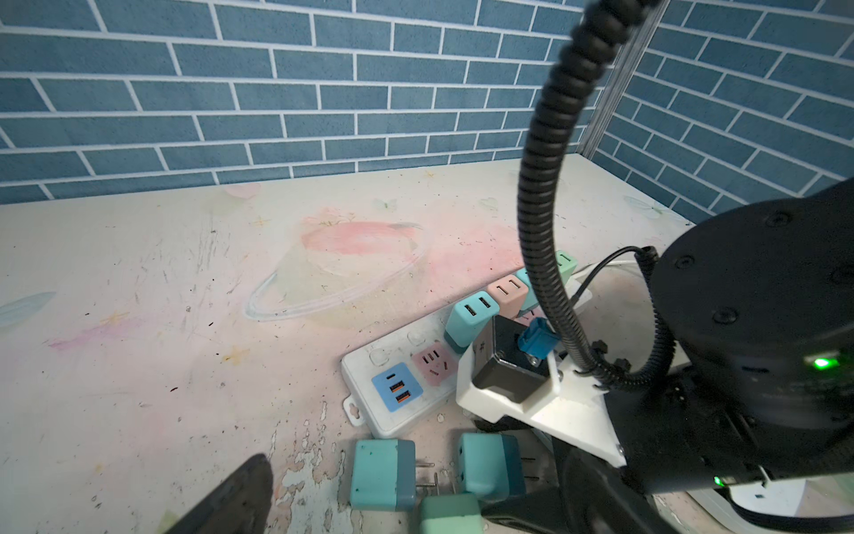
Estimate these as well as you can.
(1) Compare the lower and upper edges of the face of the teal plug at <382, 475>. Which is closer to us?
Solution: the lower edge
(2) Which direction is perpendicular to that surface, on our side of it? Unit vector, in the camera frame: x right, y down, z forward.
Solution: [0.11, -0.75, -0.65]
